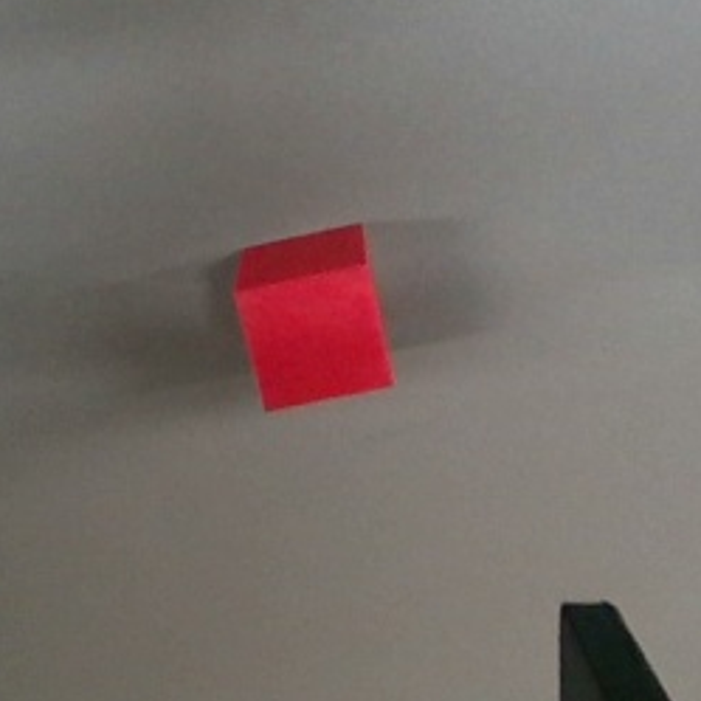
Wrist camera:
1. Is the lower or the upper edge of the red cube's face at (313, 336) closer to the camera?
Upper
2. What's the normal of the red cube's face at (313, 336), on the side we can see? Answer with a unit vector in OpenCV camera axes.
x=0.02, y=0.31, z=-0.95
